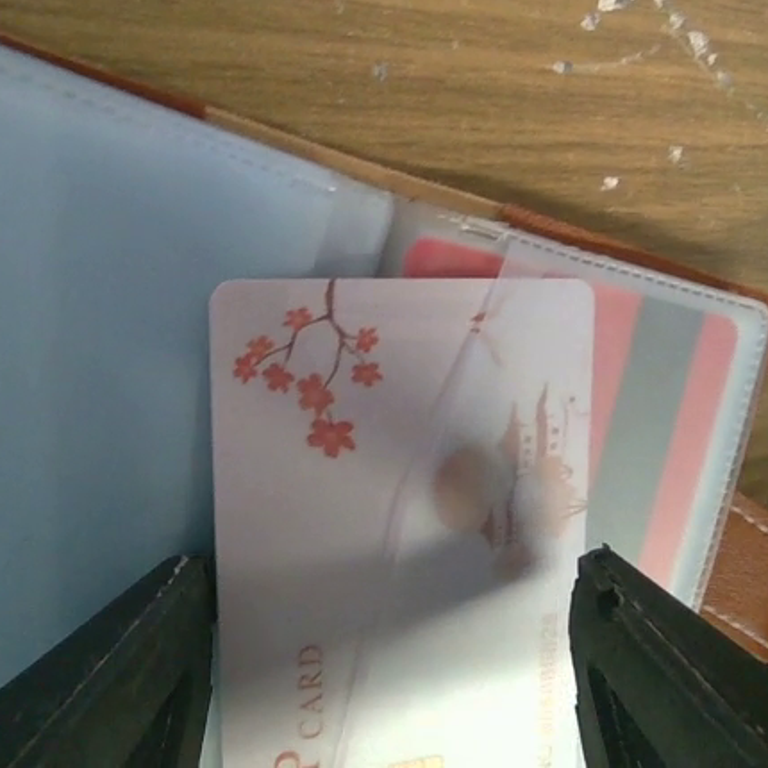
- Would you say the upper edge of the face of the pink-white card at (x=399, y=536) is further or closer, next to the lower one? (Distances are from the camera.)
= Closer
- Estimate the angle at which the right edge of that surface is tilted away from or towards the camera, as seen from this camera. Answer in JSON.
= {"direction": "away", "degrees": 20}
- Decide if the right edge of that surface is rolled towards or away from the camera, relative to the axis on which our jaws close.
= Away
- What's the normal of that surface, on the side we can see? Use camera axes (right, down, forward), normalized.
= (0.30, 0.16, -0.94)
